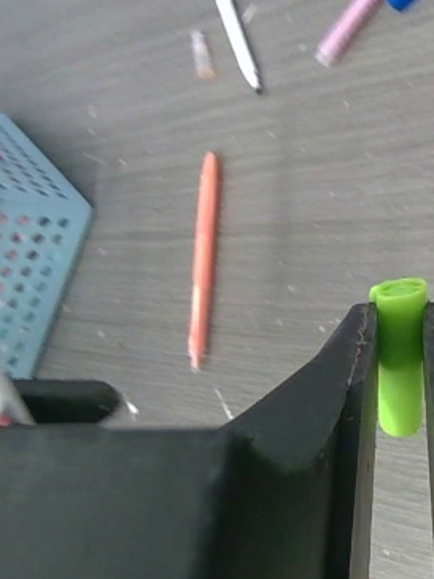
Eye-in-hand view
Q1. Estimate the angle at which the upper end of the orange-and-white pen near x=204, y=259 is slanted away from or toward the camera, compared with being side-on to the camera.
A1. 2 degrees toward the camera

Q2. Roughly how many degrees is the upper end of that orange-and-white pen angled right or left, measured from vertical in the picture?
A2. 4 degrees right

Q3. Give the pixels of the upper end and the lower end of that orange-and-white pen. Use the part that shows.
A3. x=211, y=153 and x=196, y=368

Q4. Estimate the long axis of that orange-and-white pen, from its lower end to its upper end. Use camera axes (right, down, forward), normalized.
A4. x=0.06, y=-1.00, z=-0.08

